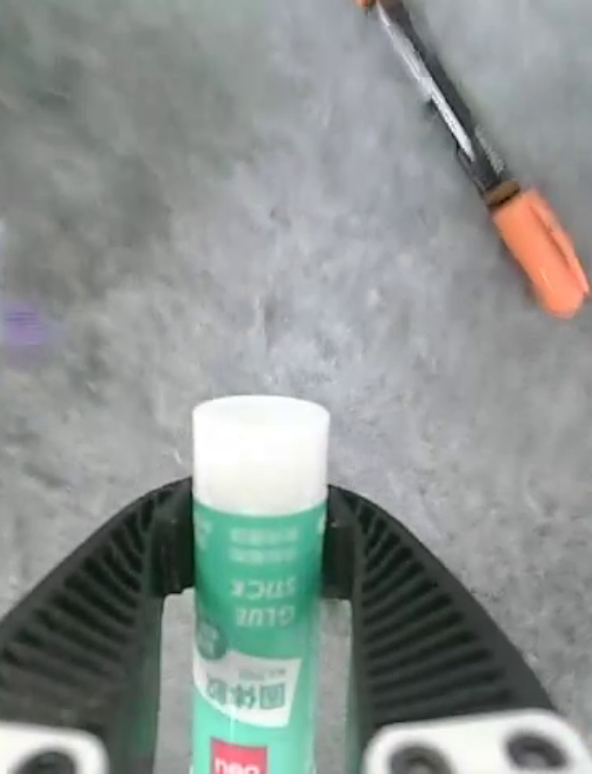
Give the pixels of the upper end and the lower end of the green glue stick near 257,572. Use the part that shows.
258,395 and 256,773
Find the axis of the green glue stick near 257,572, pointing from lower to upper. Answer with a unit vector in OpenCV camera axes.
[0.01, -0.99, -0.13]
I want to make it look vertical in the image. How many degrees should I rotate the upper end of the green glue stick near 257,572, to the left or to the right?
0°.
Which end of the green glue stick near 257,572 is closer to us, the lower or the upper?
The upper end.
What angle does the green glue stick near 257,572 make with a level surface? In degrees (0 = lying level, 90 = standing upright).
2°.
